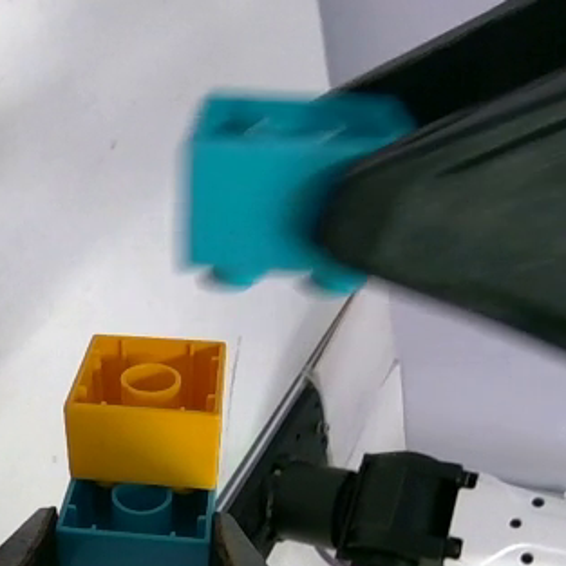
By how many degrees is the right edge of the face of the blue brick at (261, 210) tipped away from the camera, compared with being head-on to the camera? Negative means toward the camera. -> 0
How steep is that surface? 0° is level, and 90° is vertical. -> 64°
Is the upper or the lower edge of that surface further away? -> lower
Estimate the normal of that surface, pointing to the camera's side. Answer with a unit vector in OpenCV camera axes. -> x=0.03, y=0.33, z=-0.94
